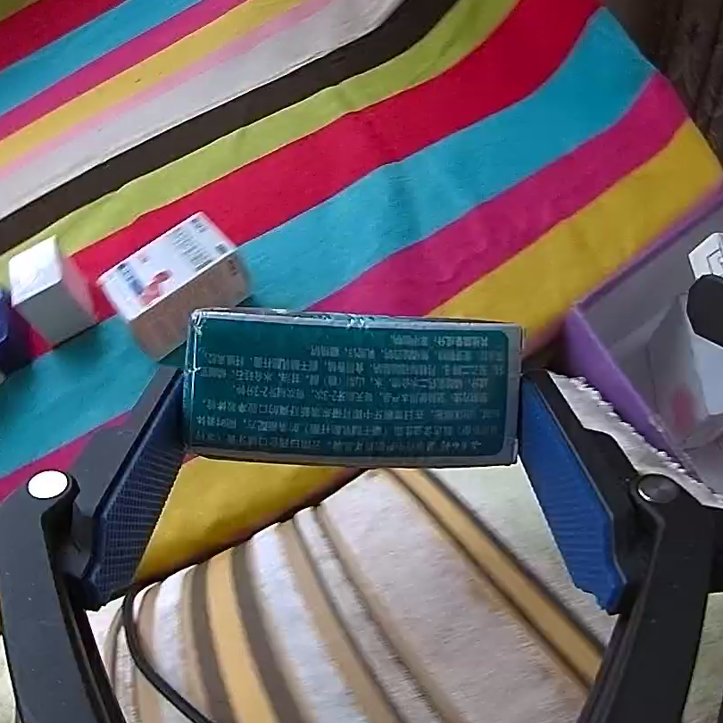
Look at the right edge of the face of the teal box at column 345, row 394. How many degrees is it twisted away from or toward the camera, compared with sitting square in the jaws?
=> 3 deg away
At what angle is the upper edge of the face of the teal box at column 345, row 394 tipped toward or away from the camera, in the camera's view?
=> 5 deg toward
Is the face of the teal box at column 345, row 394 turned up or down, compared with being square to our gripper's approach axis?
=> up
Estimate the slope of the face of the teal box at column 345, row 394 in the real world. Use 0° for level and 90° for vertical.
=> 31 deg
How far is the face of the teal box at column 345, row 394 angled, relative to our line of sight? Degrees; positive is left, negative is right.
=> -3
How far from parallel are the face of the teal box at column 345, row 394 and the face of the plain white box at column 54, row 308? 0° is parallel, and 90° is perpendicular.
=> 58 deg
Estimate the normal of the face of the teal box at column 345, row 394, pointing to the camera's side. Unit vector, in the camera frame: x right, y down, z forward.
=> x=0.08, y=0.03, z=-1.00
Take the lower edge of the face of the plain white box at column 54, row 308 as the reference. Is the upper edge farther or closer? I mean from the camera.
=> closer
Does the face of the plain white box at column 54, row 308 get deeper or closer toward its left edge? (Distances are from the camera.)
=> closer
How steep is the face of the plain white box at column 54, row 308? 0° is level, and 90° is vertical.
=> 88 deg
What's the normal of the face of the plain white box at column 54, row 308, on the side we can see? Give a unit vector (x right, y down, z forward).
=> x=0.49, y=0.73, z=-0.47
